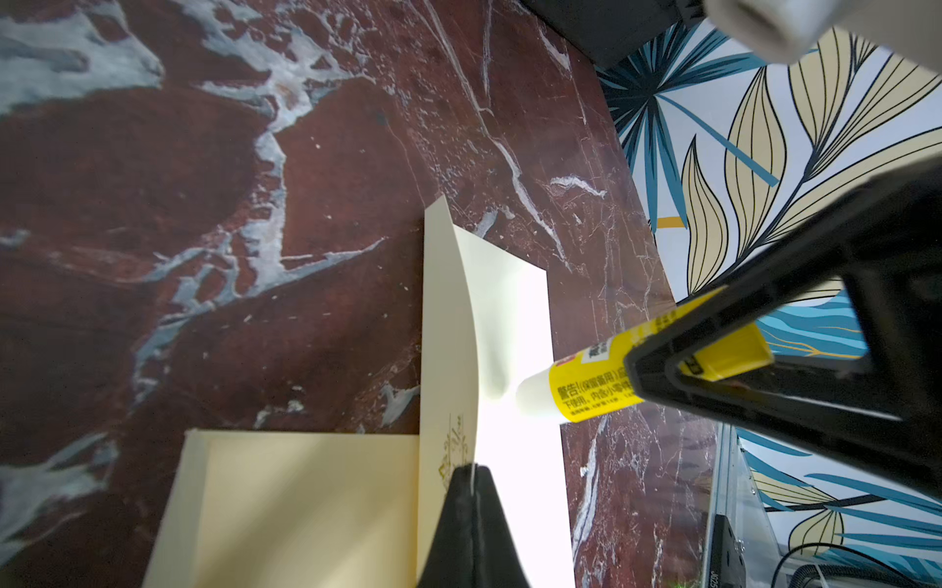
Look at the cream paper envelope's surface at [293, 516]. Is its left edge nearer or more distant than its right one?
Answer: nearer
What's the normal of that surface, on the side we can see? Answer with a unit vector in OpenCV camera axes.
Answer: x=0.69, y=-0.24, z=-0.68
